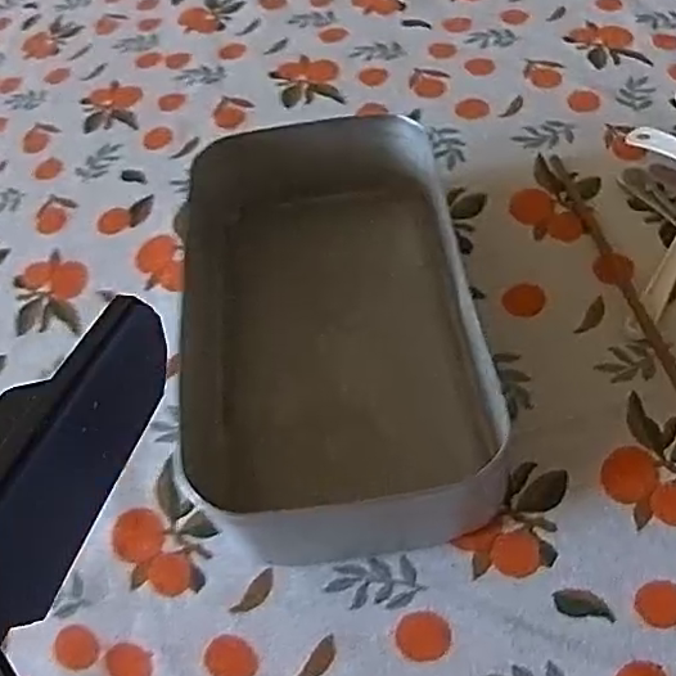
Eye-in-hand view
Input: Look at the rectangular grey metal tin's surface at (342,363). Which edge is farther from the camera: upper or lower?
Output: the upper edge
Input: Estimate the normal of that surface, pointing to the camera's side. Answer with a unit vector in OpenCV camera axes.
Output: (-0.13, -0.56, -0.81)
